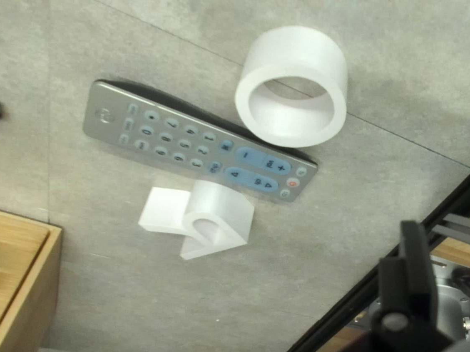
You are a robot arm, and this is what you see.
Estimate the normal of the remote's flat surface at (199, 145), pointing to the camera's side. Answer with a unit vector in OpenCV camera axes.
(-0.10, 0.71, -0.70)

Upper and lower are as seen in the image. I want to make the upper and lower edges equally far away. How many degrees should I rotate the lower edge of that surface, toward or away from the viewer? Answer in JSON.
{"turn": "toward", "degrees": 42}

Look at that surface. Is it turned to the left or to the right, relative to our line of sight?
Left.

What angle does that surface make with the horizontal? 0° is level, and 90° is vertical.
5 degrees.

